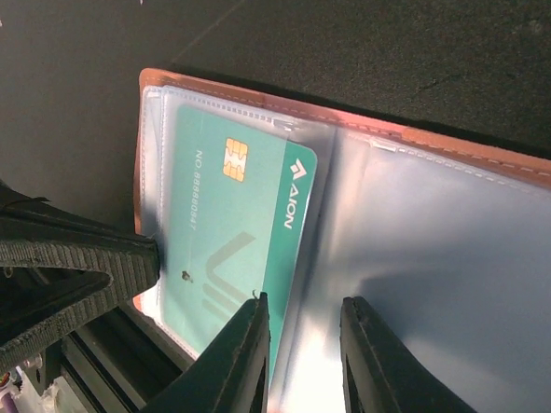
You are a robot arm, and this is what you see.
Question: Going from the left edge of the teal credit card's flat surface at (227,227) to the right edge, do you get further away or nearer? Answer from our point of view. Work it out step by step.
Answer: Normal (right, down, forward): x=-0.64, y=0.20, z=-0.74
Result: Nearer.

